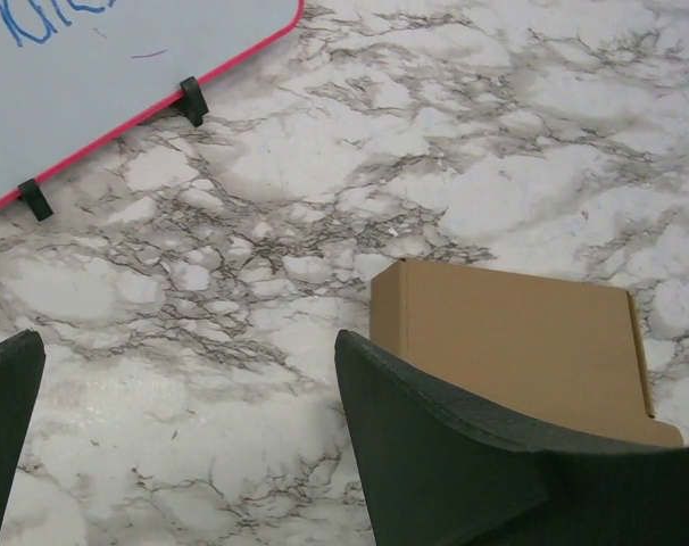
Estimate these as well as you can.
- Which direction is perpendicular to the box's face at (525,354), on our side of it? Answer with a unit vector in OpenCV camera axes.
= (0.35, -0.29, -0.89)
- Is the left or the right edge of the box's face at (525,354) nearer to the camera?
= left
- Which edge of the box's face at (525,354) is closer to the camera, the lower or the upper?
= lower
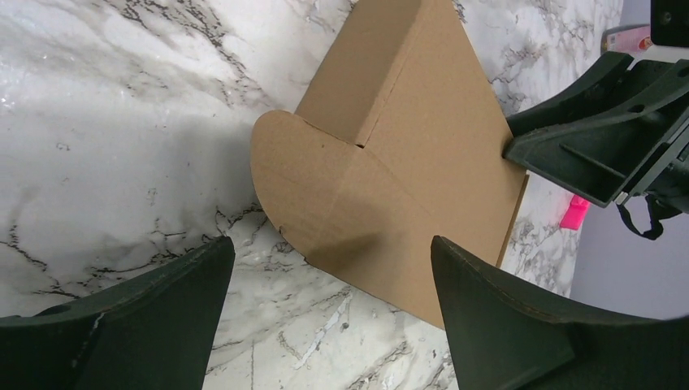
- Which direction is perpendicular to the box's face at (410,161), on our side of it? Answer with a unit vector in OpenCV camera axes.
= (0.70, 0.15, -0.70)
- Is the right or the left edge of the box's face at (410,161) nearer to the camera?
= left
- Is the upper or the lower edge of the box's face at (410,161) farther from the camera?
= lower
